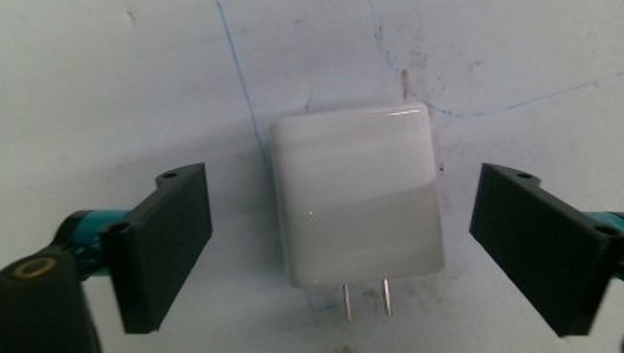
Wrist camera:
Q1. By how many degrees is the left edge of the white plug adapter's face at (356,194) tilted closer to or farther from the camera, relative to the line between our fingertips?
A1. farther by 1 degree

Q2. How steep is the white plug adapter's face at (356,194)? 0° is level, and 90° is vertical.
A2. 1 degree

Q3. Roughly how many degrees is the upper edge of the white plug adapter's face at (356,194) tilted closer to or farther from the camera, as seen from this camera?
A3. closer by 4 degrees

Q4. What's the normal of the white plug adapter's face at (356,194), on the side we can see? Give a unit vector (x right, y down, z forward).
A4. (-0.02, 0.01, -1.00)

